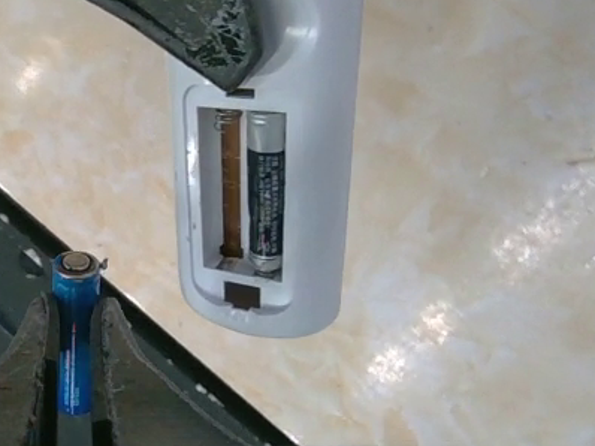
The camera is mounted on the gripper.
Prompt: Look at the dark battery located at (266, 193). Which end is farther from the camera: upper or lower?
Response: The lower end

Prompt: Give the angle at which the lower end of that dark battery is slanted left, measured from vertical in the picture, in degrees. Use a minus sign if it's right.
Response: 0

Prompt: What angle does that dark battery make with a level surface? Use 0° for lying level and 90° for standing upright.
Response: 13°

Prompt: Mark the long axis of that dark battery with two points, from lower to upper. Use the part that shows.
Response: (265, 274) and (265, 112)

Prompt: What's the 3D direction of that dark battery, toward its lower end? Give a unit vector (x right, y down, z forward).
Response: x=-0.02, y=0.87, z=0.50

